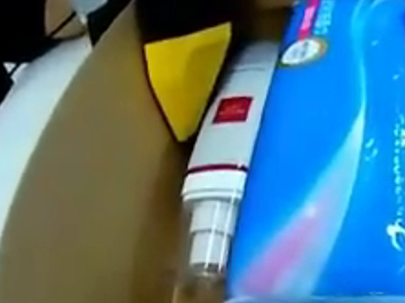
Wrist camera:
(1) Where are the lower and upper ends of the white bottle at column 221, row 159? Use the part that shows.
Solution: column 197, row 285 and column 259, row 39
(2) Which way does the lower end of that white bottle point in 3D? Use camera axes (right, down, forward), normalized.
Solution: x=-0.21, y=0.88, z=-0.43
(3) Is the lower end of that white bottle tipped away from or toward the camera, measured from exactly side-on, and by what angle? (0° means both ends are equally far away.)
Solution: 27 deg toward the camera
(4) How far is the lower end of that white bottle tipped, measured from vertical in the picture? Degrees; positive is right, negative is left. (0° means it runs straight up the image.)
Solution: -14
